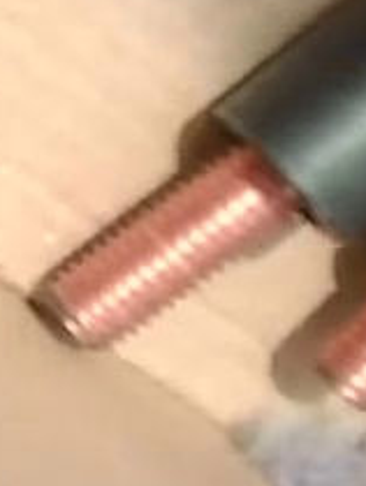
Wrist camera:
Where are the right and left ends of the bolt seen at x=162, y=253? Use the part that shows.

x=280, y=175 and x=51, y=326

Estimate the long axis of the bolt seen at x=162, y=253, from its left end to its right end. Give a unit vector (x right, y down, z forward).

x=0.81, y=-0.59, z=-0.02

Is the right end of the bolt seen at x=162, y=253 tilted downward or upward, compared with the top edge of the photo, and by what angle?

up by 33 degrees

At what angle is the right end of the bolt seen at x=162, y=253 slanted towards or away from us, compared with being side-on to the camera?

towards by 2 degrees

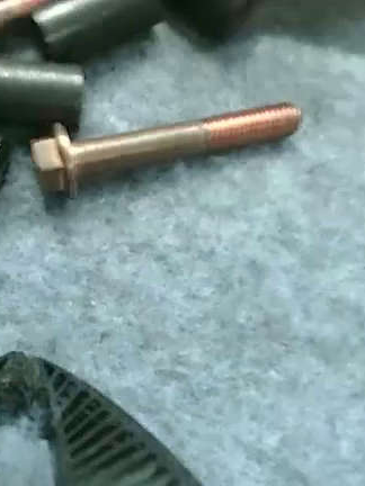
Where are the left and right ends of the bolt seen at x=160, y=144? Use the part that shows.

x=34, y=169 and x=301, y=116

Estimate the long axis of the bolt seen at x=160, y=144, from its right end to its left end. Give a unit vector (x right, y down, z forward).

x=-0.92, y=0.20, z=-0.33

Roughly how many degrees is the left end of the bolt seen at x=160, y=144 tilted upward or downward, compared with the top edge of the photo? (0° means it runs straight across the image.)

down by 11 degrees

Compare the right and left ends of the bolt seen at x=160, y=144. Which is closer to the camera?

left

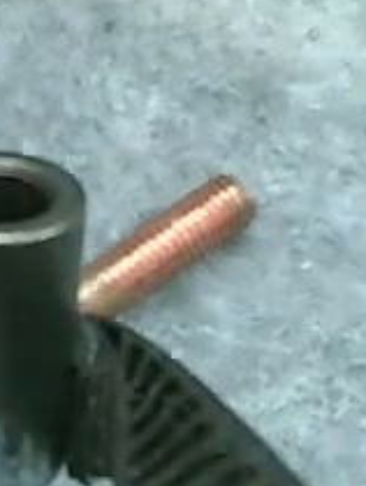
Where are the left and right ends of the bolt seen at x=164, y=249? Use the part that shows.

x=83, y=310 and x=245, y=189

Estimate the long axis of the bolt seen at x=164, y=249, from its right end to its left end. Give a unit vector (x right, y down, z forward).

x=-0.77, y=0.58, z=-0.25

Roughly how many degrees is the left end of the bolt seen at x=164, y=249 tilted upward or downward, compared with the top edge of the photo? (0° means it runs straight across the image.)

down by 37 degrees

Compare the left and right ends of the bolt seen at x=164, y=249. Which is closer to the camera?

left

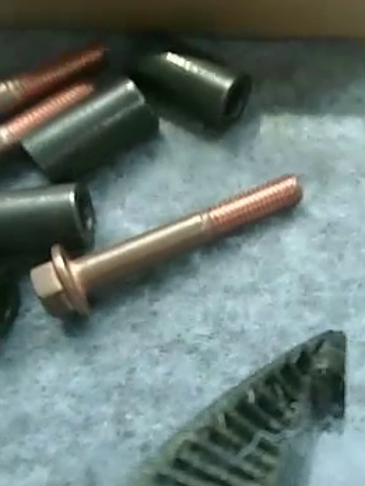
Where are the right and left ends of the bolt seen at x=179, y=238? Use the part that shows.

x=301, y=186 and x=39, y=298

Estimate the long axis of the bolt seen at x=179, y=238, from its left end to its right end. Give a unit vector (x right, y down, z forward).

x=0.91, y=-0.41, z=0.04

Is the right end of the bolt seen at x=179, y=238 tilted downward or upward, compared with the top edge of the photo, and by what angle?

up by 23 degrees

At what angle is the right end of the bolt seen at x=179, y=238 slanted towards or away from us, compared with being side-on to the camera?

away by 2 degrees

